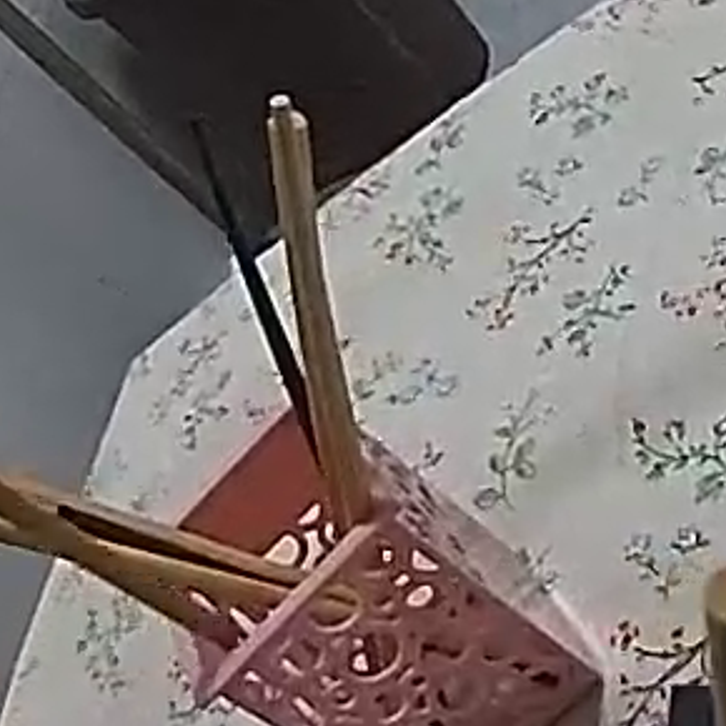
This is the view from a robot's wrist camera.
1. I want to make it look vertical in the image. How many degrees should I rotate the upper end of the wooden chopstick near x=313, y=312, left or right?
turn it 9 degrees right
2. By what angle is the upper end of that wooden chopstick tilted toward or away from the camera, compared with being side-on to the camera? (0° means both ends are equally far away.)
42 degrees toward
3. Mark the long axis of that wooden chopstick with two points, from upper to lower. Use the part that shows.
x=281, y=95 and x=351, y=528
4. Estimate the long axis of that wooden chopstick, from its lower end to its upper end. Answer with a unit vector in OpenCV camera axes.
(-0.11, -0.72, -0.68)
